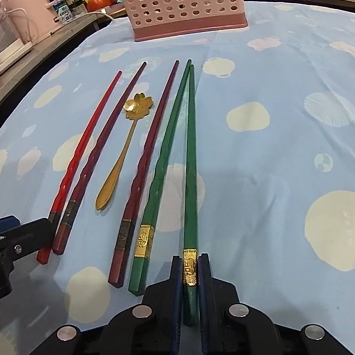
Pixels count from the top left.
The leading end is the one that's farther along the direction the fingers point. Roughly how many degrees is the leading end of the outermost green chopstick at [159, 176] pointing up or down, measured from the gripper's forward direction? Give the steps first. Ends: upper [190, 60]; lower [134, 295]
Axis, lower to upper (right, down, forward): x=0.14, y=-0.80, z=0.59
Fingers: x=0.06, y=-0.15, z=0.99
Result: 45° up
